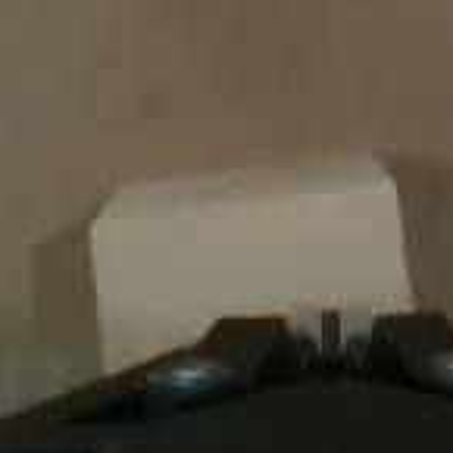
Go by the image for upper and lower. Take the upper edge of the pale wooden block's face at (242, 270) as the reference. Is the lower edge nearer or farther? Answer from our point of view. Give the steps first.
Normal (right, down, forward): x=-0.04, y=0.11, z=-0.99
Result: farther
